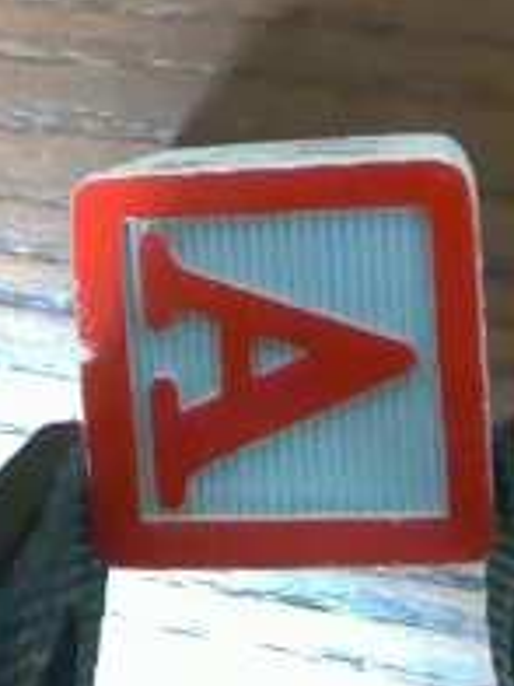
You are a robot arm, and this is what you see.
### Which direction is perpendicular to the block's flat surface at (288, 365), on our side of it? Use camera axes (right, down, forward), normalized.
[-0.08, 0.20, -0.98]

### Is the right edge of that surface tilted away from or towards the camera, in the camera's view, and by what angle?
3 deg towards

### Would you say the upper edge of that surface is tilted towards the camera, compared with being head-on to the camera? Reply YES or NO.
YES

